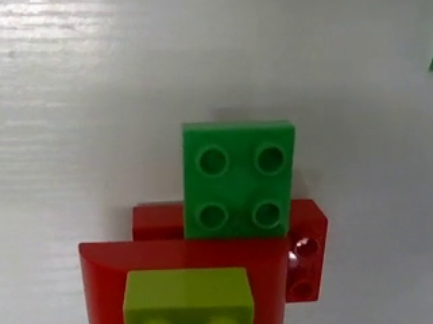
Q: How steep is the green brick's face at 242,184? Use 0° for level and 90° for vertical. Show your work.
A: Normal (right, down, forward): (0.06, 0.26, -0.96)
Up: (0.12, 0.26, -0.96)
Result: 3°.
